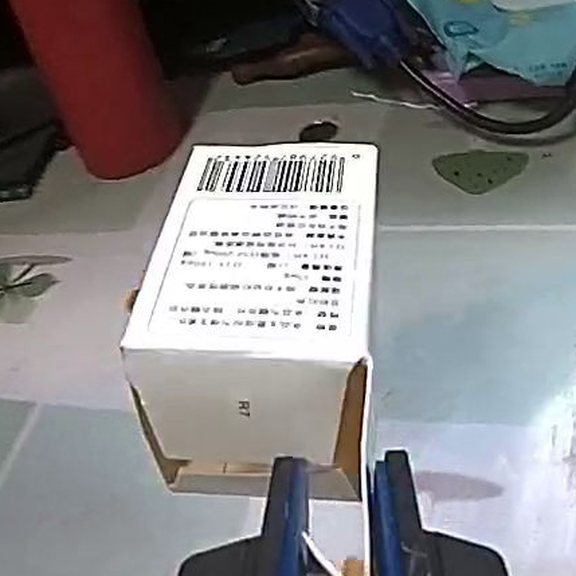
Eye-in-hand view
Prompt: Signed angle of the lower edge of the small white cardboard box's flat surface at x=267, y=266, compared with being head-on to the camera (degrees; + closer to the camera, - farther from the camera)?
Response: 48

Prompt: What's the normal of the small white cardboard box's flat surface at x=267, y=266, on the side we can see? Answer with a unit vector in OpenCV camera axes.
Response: (-0.08, -0.73, -0.68)

